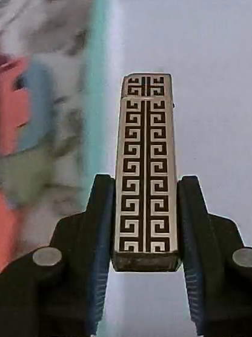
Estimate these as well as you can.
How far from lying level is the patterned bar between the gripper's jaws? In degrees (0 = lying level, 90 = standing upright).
23°
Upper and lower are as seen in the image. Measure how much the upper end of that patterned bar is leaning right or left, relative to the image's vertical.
Right by 1°
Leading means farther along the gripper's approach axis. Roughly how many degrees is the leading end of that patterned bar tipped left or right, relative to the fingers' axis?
Right by 2°
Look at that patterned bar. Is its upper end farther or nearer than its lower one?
Farther
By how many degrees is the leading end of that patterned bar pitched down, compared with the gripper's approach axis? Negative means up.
-29
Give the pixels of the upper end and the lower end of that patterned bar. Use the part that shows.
column 149, row 72 and column 145, row 272
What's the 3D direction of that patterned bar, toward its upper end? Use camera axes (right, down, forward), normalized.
x=0.05, y=-0.83, z=0.56
